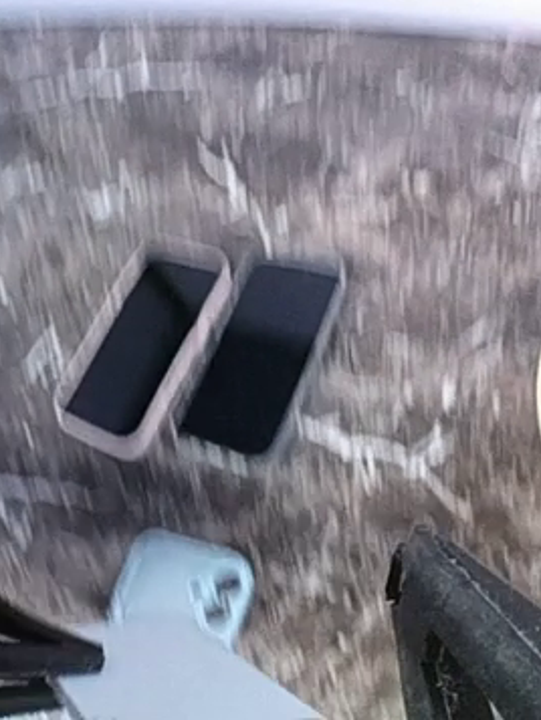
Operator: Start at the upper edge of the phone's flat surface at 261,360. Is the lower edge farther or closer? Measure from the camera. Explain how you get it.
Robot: Normal (right, down, forward): (-0.23, -0.43, -0.87)
Result: Closer.
